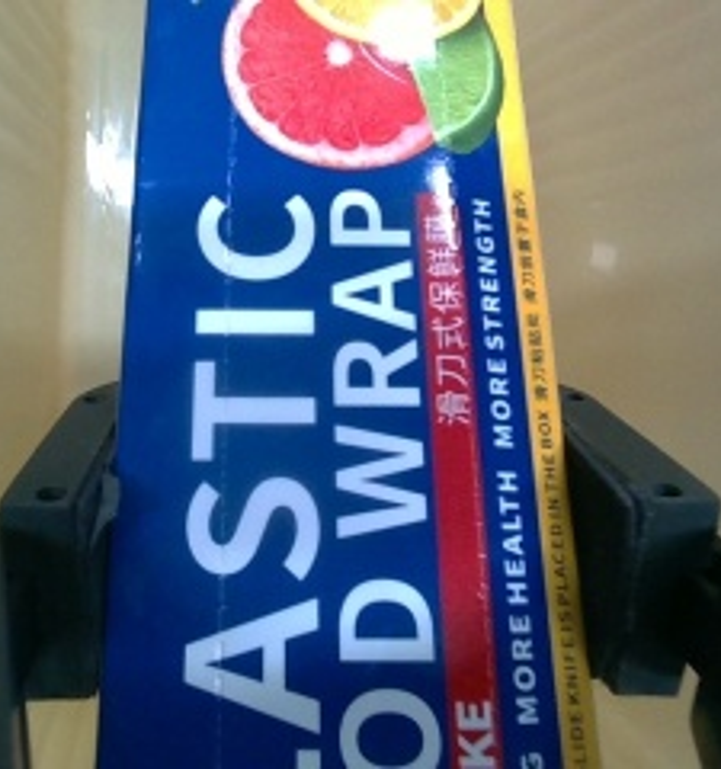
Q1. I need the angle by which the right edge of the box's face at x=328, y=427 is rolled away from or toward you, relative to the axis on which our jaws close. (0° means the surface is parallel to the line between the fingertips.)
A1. 0°

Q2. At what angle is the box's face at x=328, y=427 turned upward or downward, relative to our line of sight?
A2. up by 10°

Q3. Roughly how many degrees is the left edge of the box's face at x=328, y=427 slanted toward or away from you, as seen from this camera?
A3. toward by 6°

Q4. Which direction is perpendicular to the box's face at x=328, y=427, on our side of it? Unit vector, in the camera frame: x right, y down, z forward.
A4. (0.14, -0.23, -0.96)

